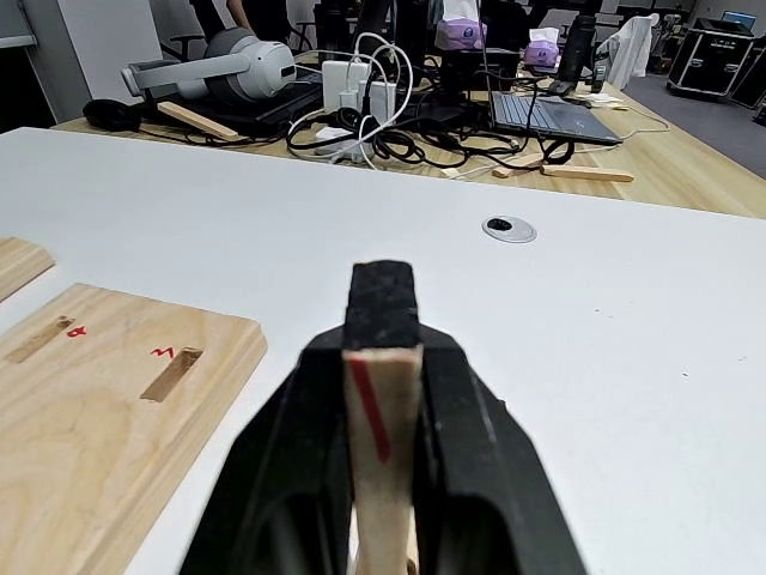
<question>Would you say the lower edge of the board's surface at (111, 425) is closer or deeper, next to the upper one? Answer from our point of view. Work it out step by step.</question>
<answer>Normal (right, down, forward): [0.07, -0.78, -0.62]
Result: closer</answer>
